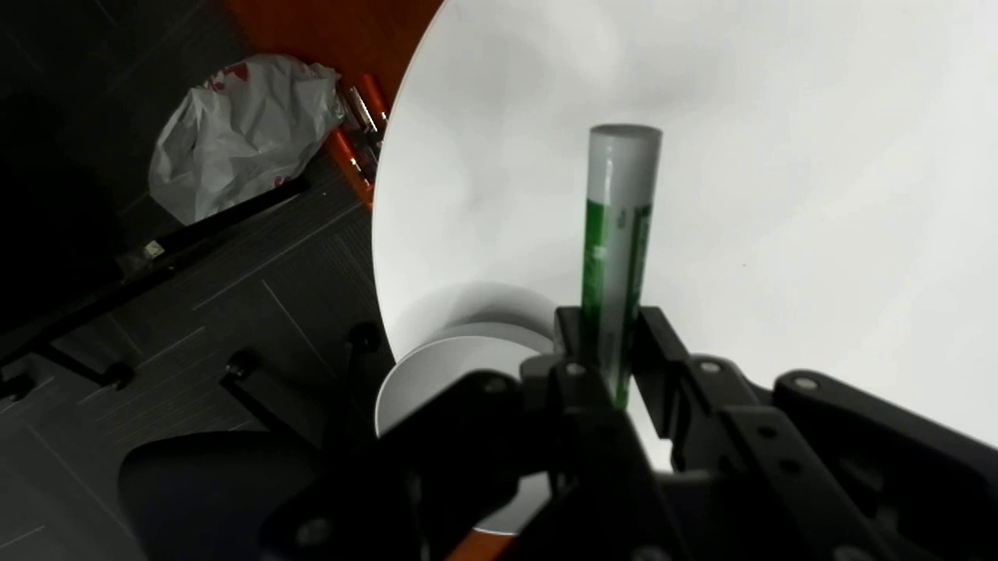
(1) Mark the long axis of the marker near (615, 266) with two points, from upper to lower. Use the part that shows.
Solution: (628, 124) and (602, 406)
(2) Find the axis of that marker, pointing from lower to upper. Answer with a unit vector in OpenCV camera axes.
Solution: (0.00, -0.91, -0.42)
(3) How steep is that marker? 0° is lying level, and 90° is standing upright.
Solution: 1°.
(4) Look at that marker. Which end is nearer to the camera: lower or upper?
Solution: Upper.
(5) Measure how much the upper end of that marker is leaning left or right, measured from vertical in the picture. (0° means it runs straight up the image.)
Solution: Right by 5°.
